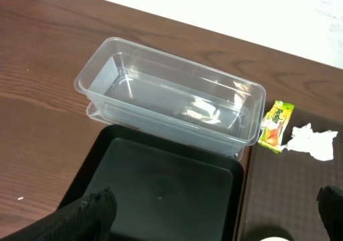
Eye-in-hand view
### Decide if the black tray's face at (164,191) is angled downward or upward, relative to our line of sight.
Upward.

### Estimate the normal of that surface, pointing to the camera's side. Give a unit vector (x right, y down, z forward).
(0.02, -0.47, -0.88)

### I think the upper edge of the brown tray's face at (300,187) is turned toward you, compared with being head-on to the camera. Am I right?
No.

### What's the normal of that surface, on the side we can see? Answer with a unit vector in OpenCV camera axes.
(0.02, -0.46, -0.89)

